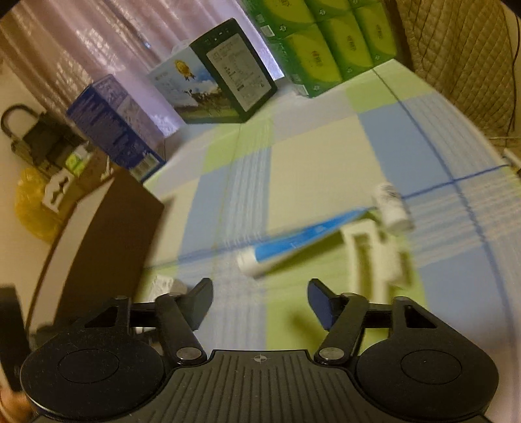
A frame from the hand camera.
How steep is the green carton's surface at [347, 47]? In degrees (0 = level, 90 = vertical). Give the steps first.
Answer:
Normal (right, down, forward): [0.27, 0.62, -0.74]
Up: [-0.47, -0.55, -0.69]
Result: 87 degrees.
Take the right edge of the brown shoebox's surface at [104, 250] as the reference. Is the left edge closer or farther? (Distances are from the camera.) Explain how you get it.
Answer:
Normal (right, down, forward): [0.89, -0.19, -0.42]
Result: Closer.
